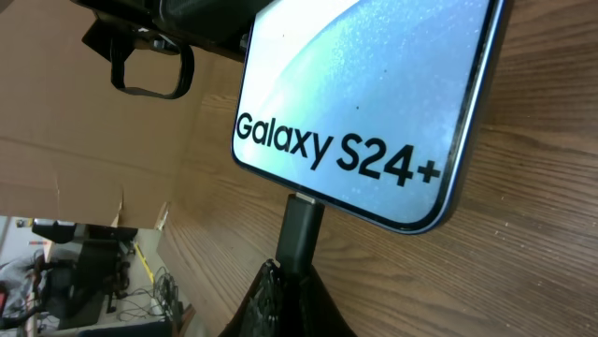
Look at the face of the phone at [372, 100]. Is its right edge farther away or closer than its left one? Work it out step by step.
Normal (right, down, forward): (-0.66, -0.03, -0.75)
Result: Closer
